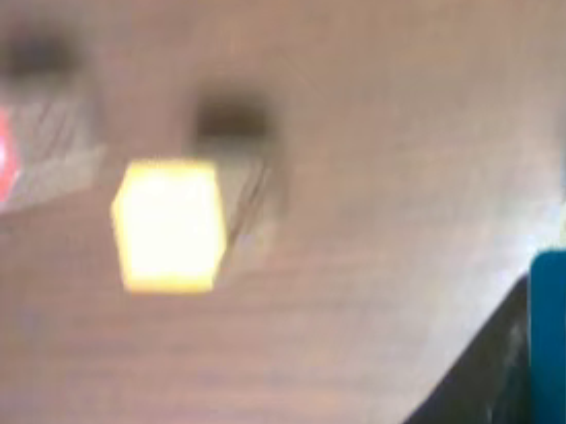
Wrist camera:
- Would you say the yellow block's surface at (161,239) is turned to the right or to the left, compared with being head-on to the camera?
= to the left
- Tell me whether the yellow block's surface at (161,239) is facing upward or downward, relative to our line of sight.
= downward
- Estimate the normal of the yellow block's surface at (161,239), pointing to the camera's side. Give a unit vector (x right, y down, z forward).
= x=-0.54, y=0.33, z=-0.77
